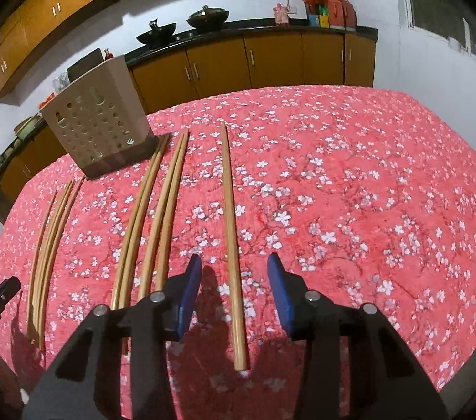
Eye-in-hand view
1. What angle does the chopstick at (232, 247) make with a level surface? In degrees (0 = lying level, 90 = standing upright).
0°
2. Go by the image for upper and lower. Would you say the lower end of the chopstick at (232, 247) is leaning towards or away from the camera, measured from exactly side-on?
towards
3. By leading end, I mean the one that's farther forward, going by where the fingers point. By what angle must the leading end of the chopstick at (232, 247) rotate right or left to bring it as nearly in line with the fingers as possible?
turn it 5° right
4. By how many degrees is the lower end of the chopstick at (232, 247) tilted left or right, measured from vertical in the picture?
4° right
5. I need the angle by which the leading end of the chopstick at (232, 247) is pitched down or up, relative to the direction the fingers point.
36° up
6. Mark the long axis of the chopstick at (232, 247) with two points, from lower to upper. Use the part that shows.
(241, 370) and (224, 122)
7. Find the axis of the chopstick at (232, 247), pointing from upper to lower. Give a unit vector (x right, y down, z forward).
(0.08, 0.78, -0.63)
